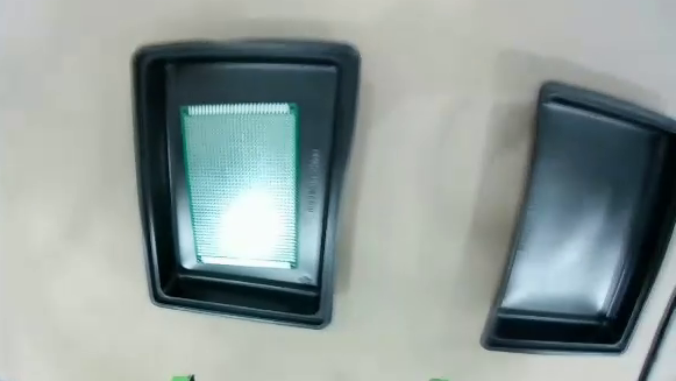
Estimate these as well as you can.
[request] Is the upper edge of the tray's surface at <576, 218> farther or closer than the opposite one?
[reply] Closer
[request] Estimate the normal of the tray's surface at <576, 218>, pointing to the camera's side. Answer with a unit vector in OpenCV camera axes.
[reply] x=-0.07, y=0.31, z=-0.95
